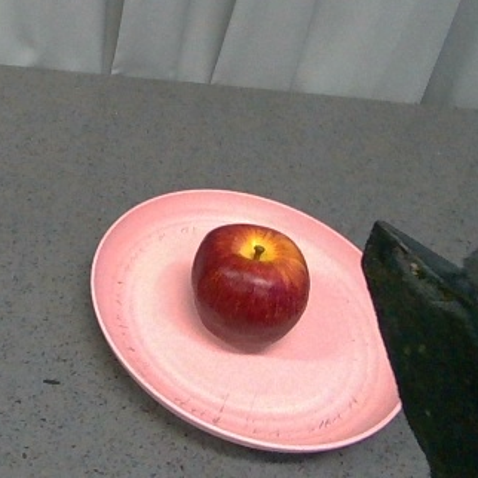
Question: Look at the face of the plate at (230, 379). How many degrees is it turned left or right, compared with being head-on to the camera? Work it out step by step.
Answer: Normal (right, down, forward): x=0.23, y=-0.70, z=-0.68
Result: 16 degrees right

